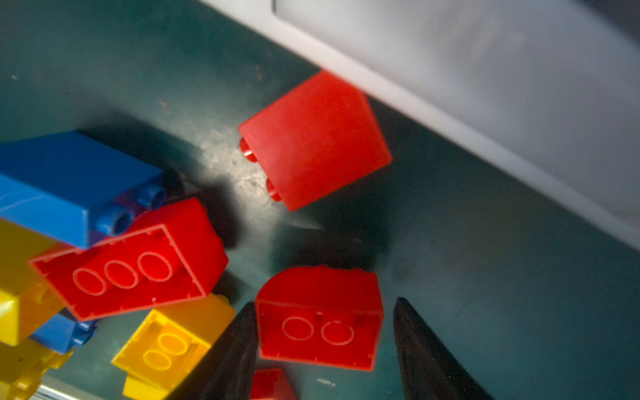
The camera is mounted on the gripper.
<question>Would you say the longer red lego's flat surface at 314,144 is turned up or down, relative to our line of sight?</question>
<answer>Down</answer>
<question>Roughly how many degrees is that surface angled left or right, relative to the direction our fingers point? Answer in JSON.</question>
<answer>{"direction": "left", "degrees": 5}</answer>
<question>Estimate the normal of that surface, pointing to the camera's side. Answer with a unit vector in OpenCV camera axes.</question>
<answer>x=-0.08, y=0.42, z=-0.90</answer>
